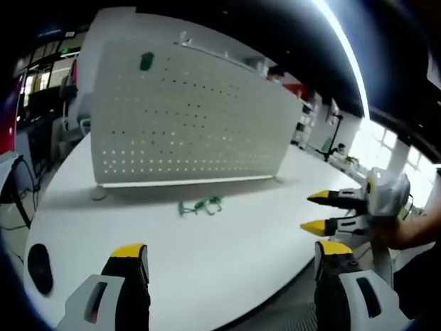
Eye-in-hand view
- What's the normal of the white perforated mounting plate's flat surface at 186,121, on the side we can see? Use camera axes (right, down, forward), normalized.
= x=0.48, y=0.46, z=-0.75
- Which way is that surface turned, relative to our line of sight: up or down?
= Down
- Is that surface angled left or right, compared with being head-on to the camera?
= Right
